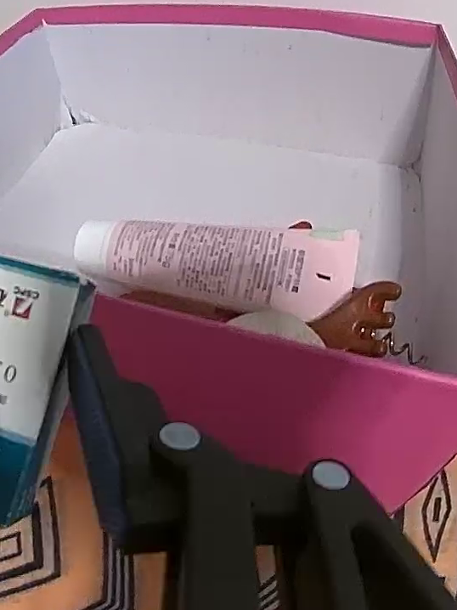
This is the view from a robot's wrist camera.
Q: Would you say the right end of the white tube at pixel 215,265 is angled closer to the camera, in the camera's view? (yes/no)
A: yes
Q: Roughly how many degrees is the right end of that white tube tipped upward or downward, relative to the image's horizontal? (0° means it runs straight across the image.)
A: down by 7 deg
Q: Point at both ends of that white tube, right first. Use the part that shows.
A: 354,281 and 74,247
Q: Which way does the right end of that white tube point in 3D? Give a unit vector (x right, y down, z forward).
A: x=0.97, y=0.15, z=-0.19
